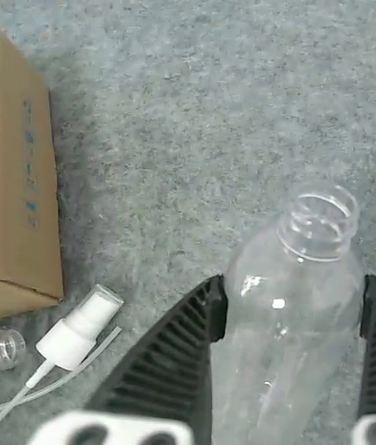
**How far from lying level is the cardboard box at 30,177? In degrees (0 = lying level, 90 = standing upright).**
0°

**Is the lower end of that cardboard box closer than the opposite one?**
yes

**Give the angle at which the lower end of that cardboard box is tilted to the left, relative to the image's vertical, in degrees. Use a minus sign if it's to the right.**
-3

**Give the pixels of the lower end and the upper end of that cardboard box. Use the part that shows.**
38,311 and 24,35

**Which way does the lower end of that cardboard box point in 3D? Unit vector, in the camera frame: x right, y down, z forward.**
(0.18, 0.89, -0.42)

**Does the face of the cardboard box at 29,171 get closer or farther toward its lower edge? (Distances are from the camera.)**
closer

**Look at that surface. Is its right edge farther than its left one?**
yes

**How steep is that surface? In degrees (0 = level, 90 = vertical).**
88°

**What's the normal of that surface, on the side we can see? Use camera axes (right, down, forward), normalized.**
(0.95, -0.26, -0.15)

